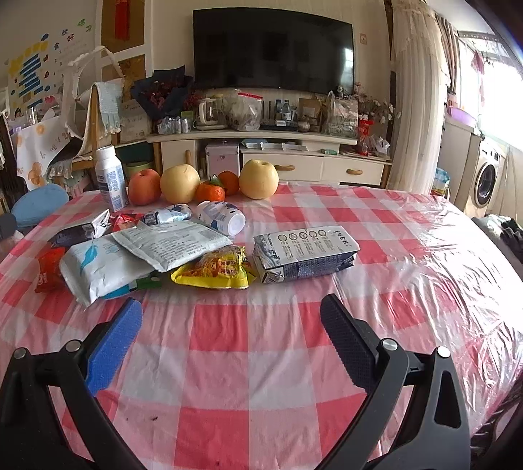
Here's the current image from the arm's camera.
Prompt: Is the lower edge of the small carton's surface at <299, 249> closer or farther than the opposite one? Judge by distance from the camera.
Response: Closer.

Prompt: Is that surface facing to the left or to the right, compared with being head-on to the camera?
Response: Right.

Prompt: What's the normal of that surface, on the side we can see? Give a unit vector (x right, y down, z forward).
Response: x=0.07, y=-0.74, z=-0.67

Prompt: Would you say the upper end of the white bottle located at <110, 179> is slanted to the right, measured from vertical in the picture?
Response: No.

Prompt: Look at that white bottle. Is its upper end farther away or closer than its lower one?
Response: Closer.

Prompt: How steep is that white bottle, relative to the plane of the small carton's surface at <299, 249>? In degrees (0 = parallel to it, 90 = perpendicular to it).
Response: 79°.

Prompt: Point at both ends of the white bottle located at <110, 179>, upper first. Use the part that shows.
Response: <105, 147> and <118, 211>

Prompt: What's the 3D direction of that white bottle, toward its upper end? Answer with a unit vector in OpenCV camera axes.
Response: x=0.04, y=-0.86, z=-0.51

